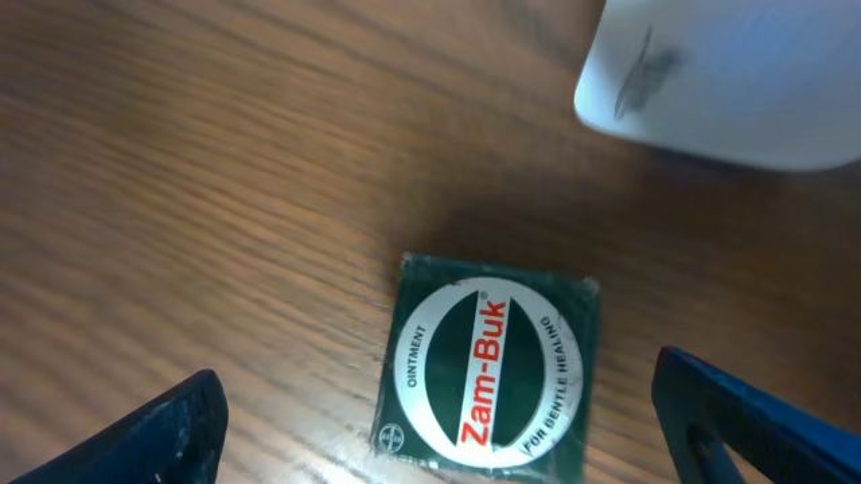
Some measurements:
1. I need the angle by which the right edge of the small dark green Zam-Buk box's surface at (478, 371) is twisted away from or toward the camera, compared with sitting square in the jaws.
9° toward.
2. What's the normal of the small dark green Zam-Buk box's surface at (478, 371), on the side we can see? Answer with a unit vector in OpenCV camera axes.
x=-0.15, y=-0.14, z=-0.98
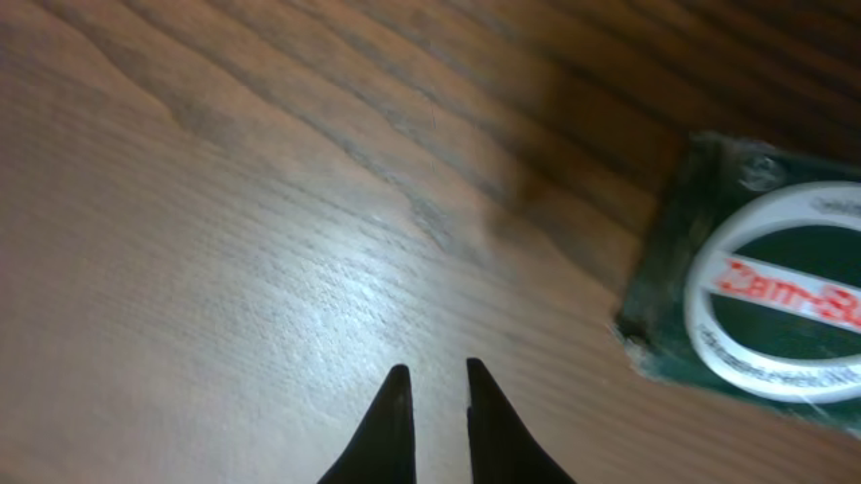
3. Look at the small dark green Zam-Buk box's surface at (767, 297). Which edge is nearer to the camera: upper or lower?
Upper.
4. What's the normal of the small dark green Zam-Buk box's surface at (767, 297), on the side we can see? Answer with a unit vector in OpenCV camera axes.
x=-0.18, y=0.25, z=-0.95
